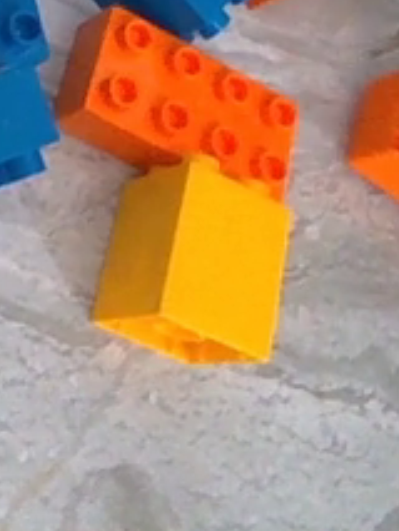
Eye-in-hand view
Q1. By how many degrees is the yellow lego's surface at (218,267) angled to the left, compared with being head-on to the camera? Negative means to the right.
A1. -37

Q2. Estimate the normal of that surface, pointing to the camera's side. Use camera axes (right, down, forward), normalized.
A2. (0.58, -0.10, -0.81)

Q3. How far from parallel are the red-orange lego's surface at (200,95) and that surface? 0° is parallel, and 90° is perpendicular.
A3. 1°

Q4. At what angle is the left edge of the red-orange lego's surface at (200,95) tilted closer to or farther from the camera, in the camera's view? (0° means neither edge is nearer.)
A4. closer by 37°

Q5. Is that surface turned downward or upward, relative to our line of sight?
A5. up

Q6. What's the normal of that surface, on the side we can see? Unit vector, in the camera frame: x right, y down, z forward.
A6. (0.58, -0.12, -0.81)

